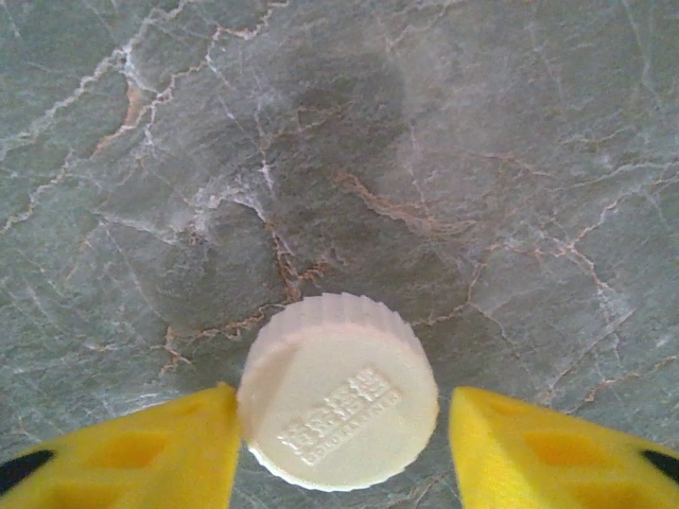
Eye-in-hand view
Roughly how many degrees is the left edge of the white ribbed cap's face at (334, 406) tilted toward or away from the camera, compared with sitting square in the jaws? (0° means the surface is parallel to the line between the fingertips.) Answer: 0 deg
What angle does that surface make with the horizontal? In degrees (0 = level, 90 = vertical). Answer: 2 deg
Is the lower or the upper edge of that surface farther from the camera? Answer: lower
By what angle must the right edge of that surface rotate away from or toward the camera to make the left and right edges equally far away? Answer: turn it away from the camera by 1 deg
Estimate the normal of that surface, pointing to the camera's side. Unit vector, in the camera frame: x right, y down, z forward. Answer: [0.00, 0.29, -0.96]
